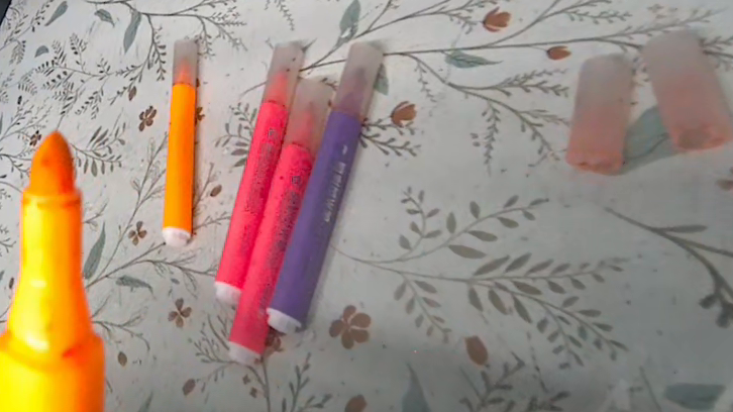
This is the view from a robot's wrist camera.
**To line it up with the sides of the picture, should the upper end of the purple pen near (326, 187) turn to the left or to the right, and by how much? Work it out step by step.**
Ends: upper (368, 43); lower (282, 332)
Result: turn it left by 17 degrees

